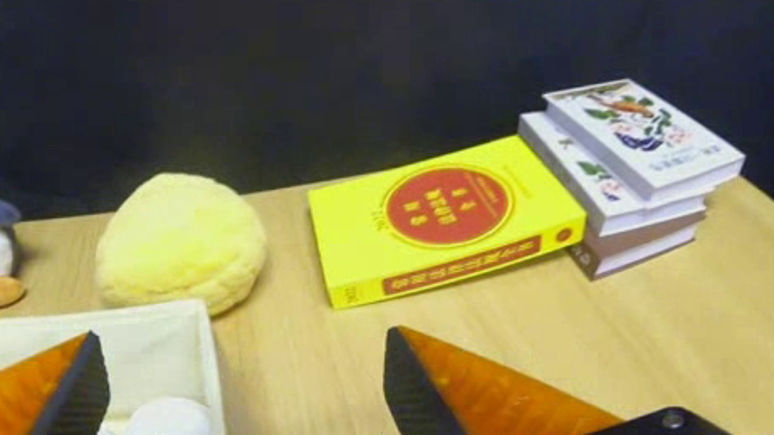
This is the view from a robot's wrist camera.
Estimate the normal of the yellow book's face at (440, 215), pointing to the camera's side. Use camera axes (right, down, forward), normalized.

[-0.12, -0.72, -0.69]

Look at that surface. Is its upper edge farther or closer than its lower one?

Farther

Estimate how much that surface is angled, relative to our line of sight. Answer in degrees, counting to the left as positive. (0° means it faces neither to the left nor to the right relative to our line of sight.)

5

